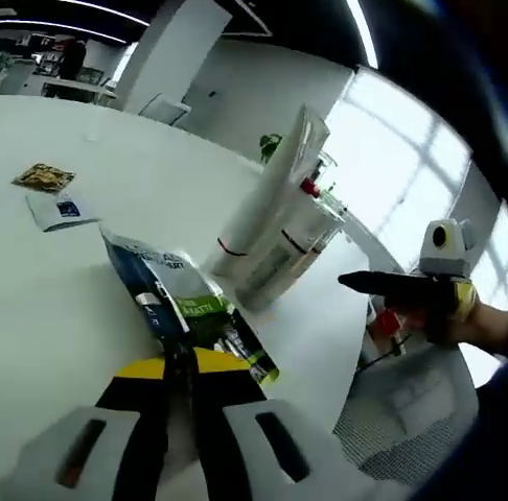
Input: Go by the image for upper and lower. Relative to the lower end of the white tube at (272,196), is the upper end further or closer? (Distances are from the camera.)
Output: closer
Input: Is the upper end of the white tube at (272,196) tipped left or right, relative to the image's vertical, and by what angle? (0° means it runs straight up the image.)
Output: right by 33°
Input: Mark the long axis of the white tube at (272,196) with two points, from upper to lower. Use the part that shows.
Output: (321,115) and (216,274)
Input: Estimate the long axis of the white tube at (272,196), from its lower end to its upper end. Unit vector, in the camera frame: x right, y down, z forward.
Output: (0.57, -0.73, -0.37)
